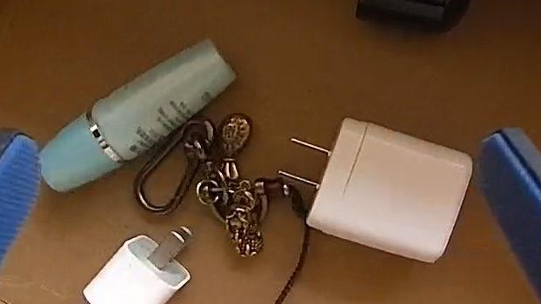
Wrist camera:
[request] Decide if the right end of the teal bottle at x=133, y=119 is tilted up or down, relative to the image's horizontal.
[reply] Up.
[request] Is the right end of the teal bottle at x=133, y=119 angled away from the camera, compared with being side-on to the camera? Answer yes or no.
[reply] No.
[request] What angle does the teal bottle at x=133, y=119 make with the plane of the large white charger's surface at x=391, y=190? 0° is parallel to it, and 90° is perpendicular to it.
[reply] 0 deg.
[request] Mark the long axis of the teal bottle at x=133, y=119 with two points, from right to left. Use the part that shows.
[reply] x=223, y=55 and x=43, y=181
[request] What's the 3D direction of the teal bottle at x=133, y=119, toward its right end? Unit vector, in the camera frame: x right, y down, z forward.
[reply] x=0.81, y=-0.58, z=-0.09
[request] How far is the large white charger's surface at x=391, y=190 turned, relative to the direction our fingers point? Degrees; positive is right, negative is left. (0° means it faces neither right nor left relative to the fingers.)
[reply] -8
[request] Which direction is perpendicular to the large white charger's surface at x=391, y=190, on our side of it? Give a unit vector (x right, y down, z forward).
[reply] x=-0.10, y=0.02, z=-1.00
